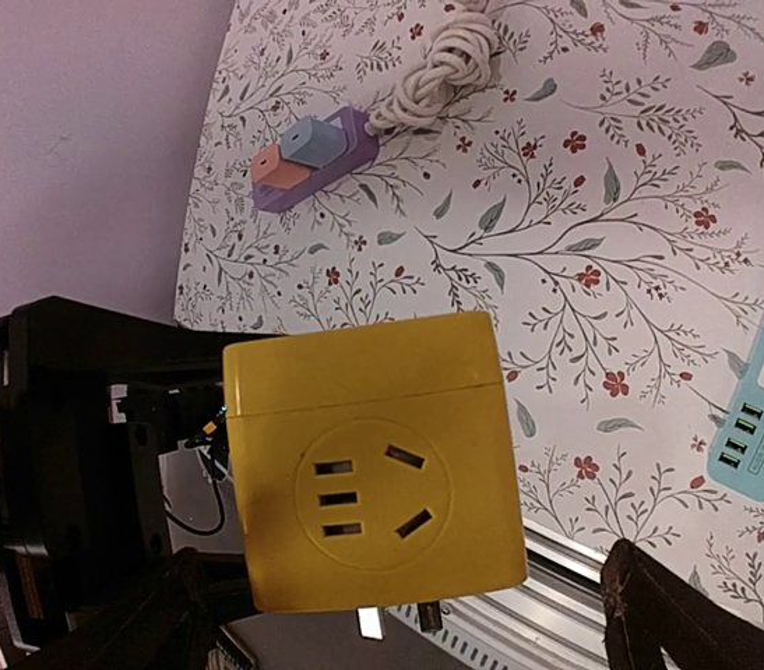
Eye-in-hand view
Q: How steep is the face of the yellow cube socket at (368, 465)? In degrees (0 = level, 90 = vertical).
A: 39 deg
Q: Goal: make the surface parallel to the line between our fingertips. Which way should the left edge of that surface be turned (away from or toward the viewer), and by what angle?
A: Turn it toward the viewer by 1 deg
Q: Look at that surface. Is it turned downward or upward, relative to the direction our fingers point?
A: Upward
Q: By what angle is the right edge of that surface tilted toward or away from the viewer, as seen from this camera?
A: Toward the viewer by 5 deg
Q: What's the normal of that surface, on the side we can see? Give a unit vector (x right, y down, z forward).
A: x=-0.06, y=-0.16, z=-0.98
